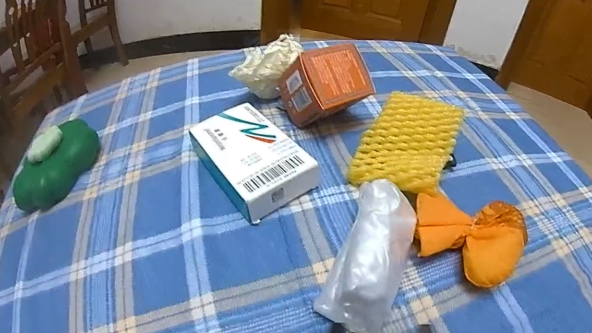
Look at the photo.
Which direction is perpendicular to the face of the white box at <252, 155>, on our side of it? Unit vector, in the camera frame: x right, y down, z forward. x=-0.03, y=-0.73, z=-0.68
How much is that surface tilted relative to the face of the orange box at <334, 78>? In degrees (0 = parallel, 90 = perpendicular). 41°.
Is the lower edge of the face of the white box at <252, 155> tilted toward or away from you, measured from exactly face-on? Toward.
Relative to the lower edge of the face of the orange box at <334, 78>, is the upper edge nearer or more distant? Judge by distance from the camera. More distant.
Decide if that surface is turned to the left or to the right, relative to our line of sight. Right.
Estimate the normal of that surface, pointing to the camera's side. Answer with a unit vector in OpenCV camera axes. x=0.33, y=-0.18, z=-0.93
